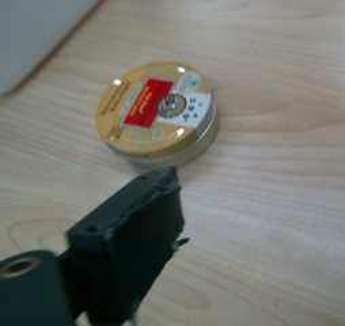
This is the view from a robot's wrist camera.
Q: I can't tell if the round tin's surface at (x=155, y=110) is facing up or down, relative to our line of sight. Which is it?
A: up
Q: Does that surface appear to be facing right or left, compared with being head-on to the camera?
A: left
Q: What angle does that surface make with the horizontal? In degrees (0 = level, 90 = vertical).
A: 1°
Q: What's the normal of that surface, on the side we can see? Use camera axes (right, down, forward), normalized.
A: x=-0.36, y=-0.46, z=-0.81
